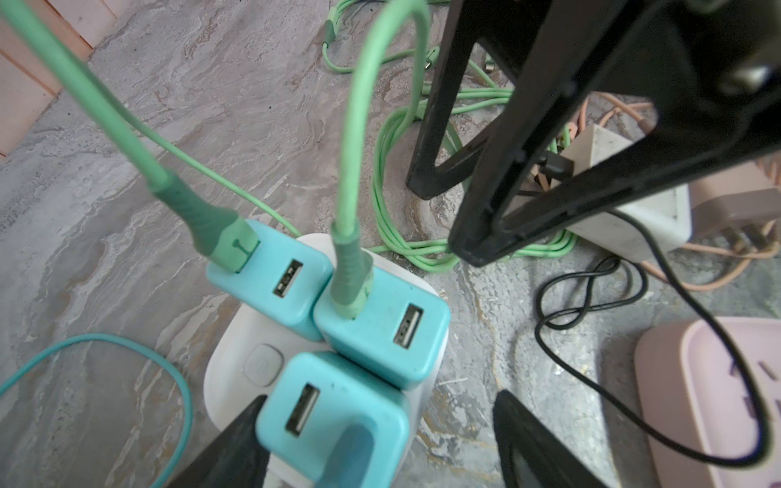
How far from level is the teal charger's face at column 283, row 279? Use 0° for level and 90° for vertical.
3 degrees
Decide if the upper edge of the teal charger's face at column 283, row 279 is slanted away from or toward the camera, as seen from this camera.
away
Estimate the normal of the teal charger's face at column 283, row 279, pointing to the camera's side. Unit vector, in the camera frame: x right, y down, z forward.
[0.05, -0.42, -0.91]
